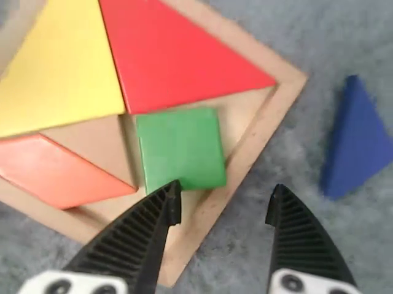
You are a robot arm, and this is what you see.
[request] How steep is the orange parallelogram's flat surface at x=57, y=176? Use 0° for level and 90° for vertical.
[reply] 2 degrees.
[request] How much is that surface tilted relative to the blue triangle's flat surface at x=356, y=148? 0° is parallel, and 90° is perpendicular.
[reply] 2 degrees.
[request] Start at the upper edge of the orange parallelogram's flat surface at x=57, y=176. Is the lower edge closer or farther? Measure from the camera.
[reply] Farther.
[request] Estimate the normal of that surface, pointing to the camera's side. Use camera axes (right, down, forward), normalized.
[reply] [0.09, 0.16, -0.98]
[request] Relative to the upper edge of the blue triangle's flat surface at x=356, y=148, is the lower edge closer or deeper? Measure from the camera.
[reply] Deeper.
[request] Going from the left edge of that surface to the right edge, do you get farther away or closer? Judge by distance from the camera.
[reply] Farther away.
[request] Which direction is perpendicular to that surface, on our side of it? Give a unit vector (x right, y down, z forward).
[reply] [0.12, 0.12, -0.99]
